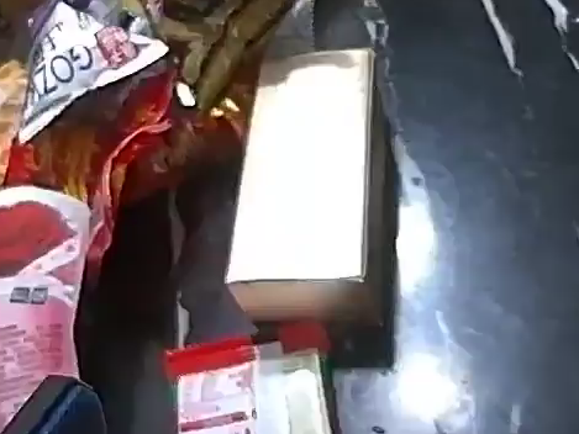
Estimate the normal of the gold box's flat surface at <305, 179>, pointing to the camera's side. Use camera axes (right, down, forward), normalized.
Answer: x=-0.25, y=-0.54, z=-0.80
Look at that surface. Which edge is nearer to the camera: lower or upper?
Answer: The lower edge
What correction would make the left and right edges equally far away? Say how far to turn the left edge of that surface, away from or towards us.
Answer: Turn it 17° towards us
